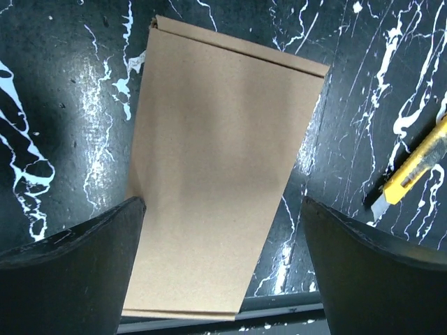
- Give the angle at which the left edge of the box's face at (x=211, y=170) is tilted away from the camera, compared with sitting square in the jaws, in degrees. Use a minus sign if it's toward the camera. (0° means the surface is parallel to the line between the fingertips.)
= -10
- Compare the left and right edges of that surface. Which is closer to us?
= the left edge
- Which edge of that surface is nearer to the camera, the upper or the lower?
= the upper edge
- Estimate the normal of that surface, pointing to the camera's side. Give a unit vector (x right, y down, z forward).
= x=0.17, y=0.38, z=-0.91
